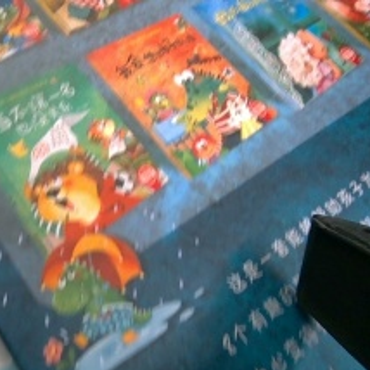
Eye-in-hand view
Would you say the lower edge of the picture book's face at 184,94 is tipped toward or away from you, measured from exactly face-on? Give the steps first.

Normal (right, down, forward): [0.31, -0.44, -0.84]
Result: toward

